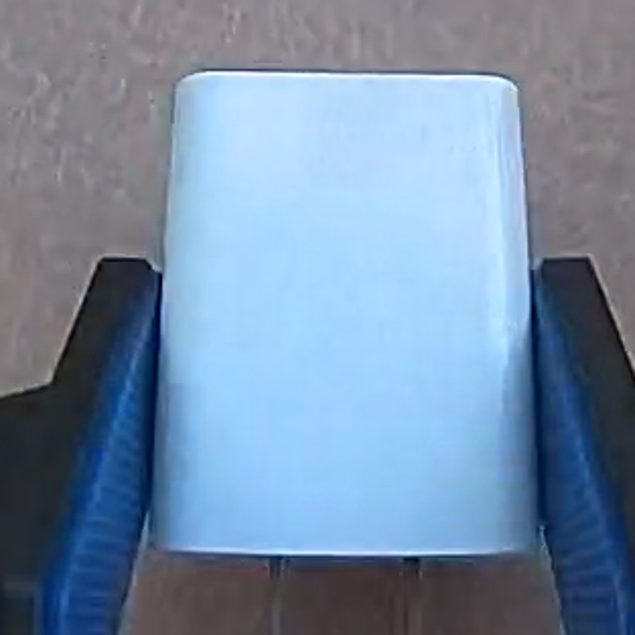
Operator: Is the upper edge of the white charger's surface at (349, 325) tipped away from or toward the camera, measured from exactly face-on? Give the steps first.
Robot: Normal (right, down, forward): (0.02, -0.21, -0.98)
Result: Away from the camera.
